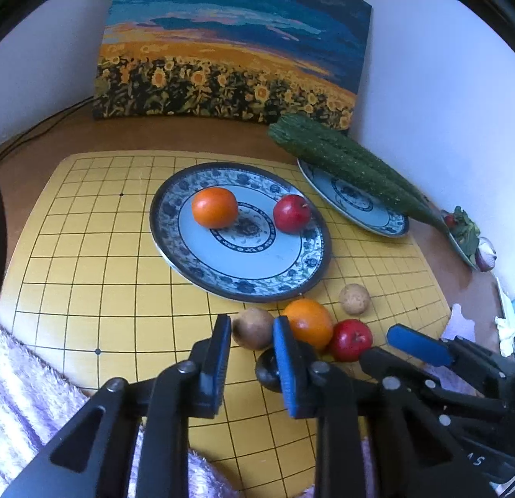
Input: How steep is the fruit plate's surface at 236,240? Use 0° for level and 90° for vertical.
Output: 1°
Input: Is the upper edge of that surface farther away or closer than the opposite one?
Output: farther away
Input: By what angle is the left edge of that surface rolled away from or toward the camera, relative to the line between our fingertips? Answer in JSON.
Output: {"direction": "toward", "degrees": 16}
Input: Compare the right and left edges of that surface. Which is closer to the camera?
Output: the left edge
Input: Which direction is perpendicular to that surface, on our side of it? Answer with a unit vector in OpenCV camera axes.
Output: [0.31, -0.60, -0.74]
